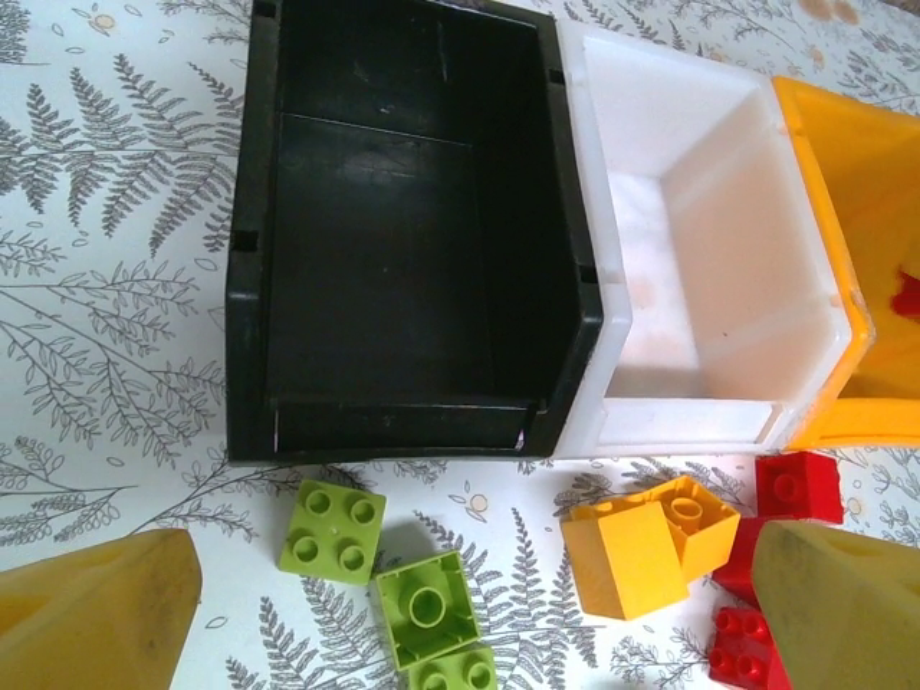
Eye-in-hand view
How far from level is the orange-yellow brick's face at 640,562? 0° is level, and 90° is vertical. 2 deg
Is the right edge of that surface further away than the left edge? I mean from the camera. yep
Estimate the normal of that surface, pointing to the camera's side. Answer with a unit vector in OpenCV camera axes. x=0.29, y=-0.33, z=-0.90
